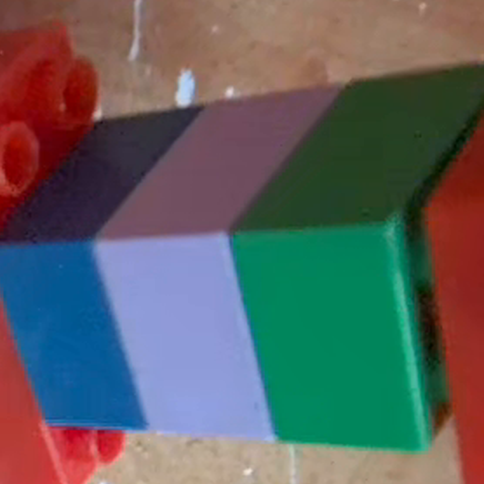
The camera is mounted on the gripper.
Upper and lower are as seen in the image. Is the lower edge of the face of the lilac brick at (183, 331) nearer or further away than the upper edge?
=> Further away.
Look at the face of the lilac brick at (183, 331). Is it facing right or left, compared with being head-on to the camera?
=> Left.
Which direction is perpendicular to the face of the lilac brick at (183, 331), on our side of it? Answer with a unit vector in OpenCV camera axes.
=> [-0.38, 0.48, -0.79]
